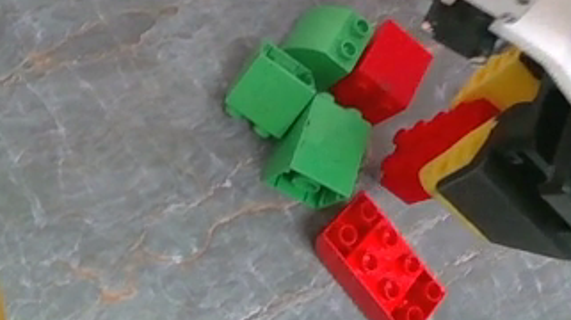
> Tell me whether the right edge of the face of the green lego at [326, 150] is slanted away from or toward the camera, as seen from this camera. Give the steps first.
Normal (right, down, forward): x=0.42, y=-0.23, z=-0.88
Result: away
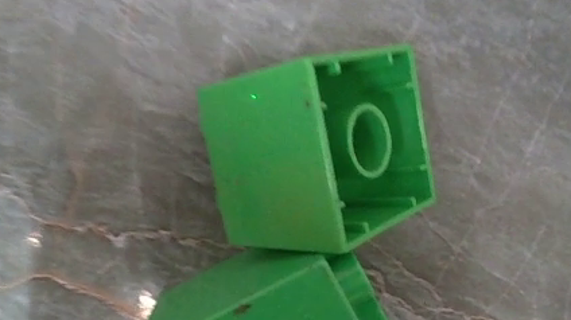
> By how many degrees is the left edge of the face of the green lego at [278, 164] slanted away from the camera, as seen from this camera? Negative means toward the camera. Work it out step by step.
Normal (right, down, forward): x=-0.66, y=0.21, z=-0.72
Result: 43
